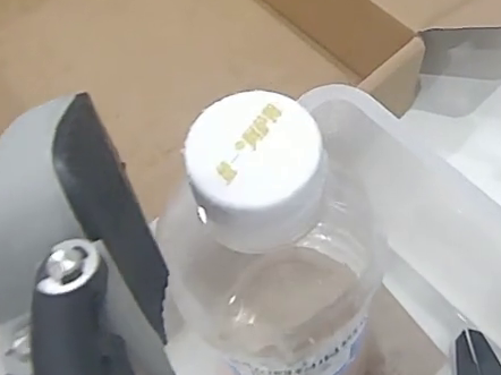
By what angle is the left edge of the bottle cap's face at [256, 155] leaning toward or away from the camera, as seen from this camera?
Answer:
Away by 5 deg.
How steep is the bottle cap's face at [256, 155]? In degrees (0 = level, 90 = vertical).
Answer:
2 deg.
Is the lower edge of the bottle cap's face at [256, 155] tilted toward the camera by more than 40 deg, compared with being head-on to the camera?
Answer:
No.
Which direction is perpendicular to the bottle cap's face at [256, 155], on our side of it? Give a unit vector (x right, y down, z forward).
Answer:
x=-0.09, y=-0.38, z=-0.92
